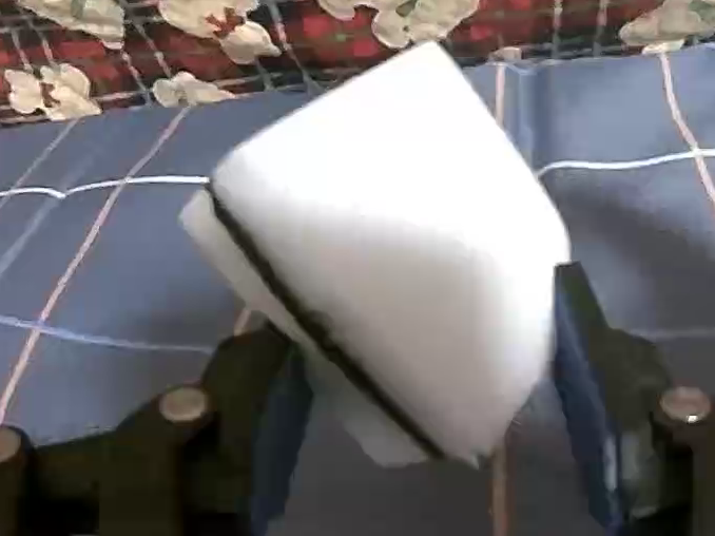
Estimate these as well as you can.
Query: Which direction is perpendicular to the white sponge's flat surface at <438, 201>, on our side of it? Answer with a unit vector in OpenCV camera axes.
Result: (0.51, -0.32, -0.80)
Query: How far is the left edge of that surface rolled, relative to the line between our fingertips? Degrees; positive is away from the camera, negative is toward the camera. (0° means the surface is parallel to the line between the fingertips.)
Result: -36
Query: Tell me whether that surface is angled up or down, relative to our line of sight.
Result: Up.
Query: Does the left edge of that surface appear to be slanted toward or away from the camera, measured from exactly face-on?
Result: Toward the camera.
